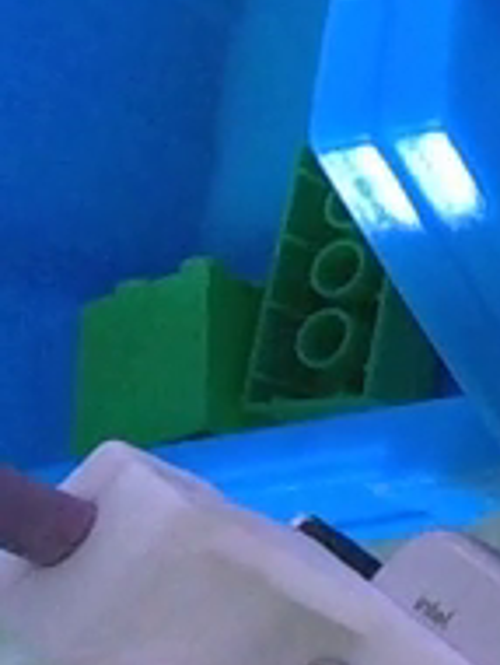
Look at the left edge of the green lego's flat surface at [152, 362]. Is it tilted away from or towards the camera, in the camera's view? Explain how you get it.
Normal (right, down, forward): (-0.66, -0.27, -0.70)
Result: away

